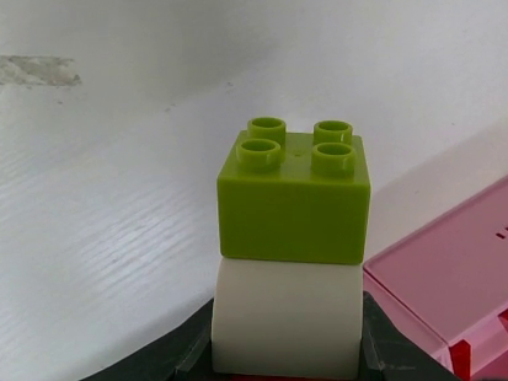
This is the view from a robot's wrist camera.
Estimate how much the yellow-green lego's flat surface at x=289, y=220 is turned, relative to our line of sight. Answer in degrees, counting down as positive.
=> 25
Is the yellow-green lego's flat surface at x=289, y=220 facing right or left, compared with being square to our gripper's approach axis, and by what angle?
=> Left by 1 degree.
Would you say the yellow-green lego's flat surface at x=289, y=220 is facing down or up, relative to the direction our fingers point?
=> Up.
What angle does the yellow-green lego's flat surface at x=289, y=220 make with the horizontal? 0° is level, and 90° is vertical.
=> 28 degrees.
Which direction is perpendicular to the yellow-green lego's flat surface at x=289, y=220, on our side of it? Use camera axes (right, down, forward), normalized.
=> (-0.11, 0.37, -0.92)
